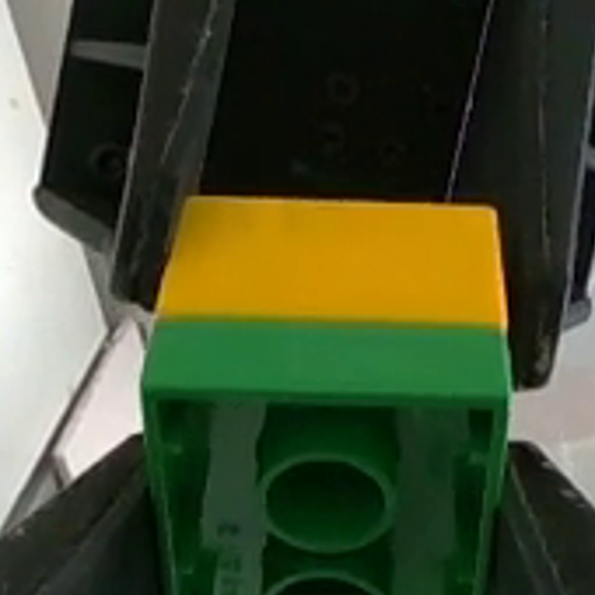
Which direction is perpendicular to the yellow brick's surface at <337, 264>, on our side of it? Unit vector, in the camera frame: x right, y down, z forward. (-0.02, -0.76, -0.65)
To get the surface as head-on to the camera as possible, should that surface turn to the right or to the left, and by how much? 0°
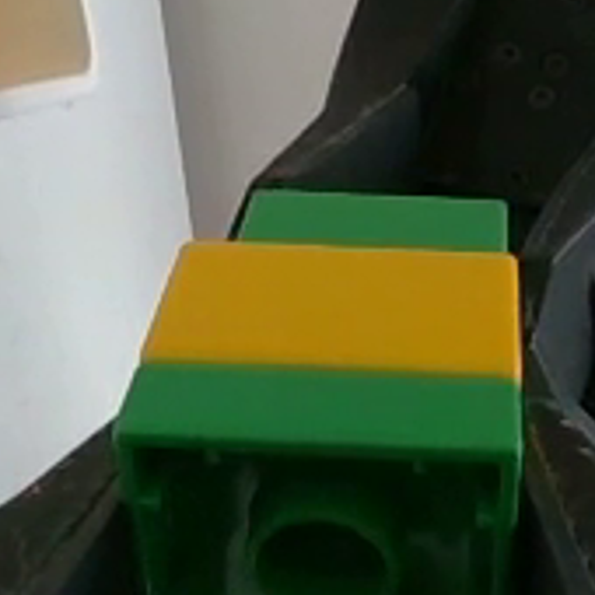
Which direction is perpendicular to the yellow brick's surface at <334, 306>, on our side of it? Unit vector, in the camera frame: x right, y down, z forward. (0.00, -0.84, -0.55)
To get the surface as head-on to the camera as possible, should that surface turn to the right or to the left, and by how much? turn it left by 1°
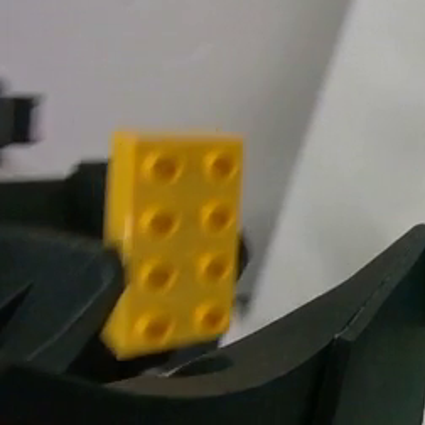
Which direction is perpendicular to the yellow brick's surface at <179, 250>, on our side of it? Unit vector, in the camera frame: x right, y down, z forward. (0.26, 0.25, -0.93)
